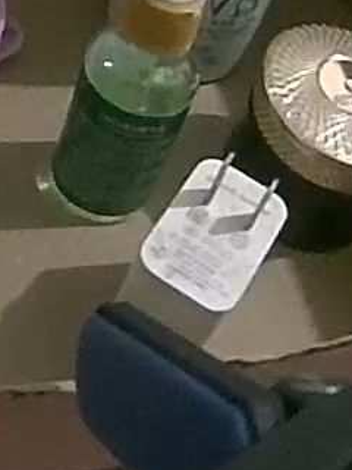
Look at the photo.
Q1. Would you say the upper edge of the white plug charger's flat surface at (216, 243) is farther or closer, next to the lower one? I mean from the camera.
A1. farther

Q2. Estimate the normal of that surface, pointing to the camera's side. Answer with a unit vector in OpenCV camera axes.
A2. x=0.25, y=-0.55, z=-0.80

